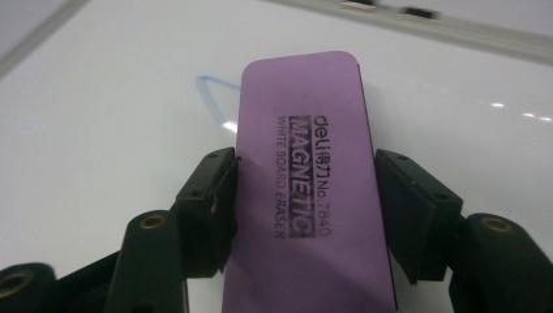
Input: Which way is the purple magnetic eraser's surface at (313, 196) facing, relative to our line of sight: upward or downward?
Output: Upward.
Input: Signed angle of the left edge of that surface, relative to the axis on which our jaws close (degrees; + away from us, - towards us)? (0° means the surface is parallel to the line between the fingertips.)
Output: 10
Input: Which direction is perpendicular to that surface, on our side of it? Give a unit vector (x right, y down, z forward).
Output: (-0.16, -0.40, -0.91)
